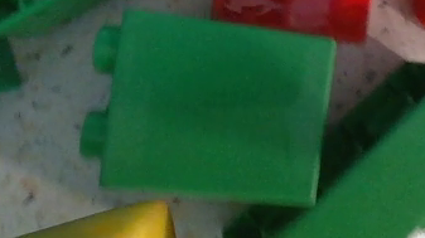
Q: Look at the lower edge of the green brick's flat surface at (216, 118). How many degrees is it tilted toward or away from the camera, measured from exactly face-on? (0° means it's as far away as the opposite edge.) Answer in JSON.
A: {"direction": "away", "degrees": 7}
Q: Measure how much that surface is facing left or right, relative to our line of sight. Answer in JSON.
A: {"direction": "left", "degrees": 1}
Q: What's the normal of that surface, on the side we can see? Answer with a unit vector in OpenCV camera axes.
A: x=-0.03, y=0.13, z=-0.99
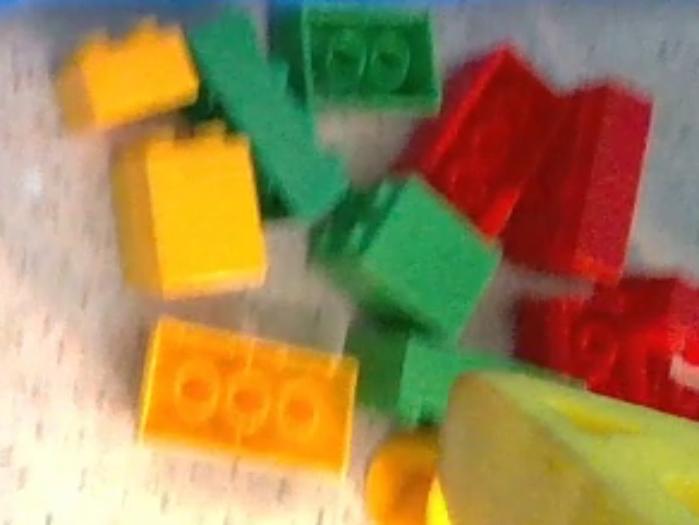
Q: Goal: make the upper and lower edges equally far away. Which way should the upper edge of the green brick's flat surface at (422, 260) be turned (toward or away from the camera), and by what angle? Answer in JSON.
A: {"turn": "toward", "degrees": 2}
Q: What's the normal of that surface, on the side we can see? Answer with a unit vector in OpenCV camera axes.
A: x=0.53, y=-0.02, z=-0.85
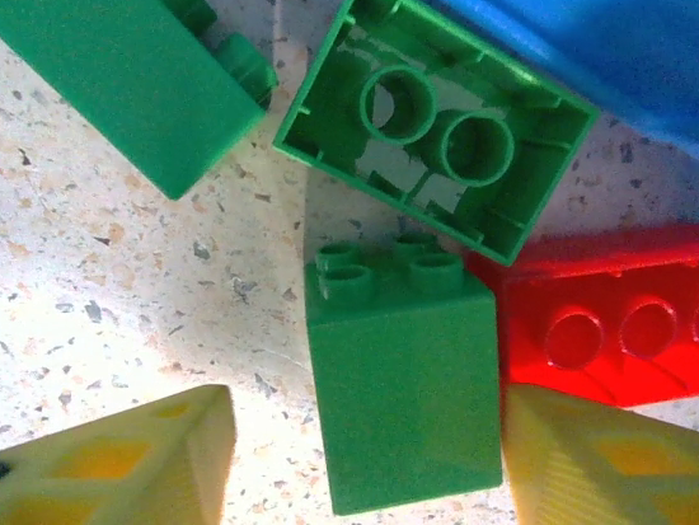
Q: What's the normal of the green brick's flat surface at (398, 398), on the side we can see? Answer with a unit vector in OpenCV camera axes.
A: x=0.10, y=0.27, z=-0.96
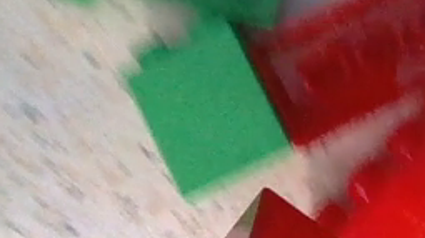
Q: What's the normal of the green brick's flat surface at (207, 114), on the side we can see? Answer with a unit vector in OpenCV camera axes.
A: x=-0.20, y=0.07, z=-0.98
